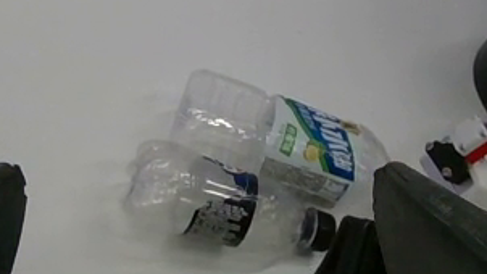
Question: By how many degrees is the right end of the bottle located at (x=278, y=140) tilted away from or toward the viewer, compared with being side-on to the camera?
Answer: 6 deg away

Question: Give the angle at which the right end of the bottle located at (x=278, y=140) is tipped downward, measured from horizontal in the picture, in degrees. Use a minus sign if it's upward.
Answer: 24

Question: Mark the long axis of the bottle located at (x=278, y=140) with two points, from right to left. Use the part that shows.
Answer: (x=378, y=184) and (x=181, y=96)

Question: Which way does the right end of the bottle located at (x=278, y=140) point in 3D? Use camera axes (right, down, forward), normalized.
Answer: x=0.91, y=0.41, z=0.06

